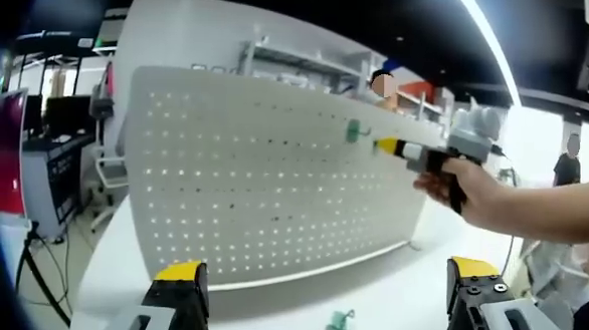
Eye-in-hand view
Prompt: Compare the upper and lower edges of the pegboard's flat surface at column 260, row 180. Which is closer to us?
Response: Upper

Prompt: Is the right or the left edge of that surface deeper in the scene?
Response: Right

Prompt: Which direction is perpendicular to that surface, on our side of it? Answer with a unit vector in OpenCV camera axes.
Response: [0.41, 0.26, -0.88]

